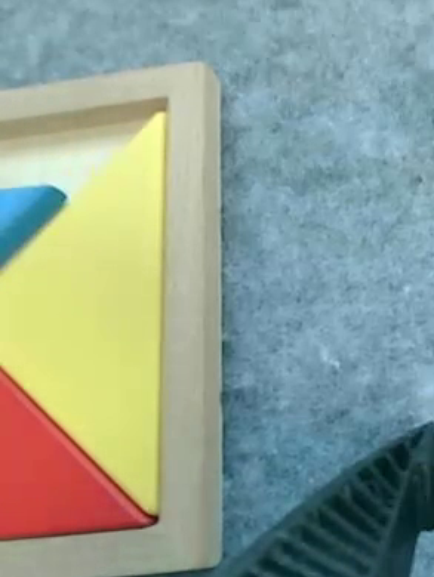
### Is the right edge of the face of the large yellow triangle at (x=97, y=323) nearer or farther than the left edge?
Nearer

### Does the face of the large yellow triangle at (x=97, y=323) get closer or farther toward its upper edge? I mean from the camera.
Farther

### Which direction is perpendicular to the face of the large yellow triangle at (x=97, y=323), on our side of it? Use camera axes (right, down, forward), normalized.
(-0.43, -0.27, -0.86)

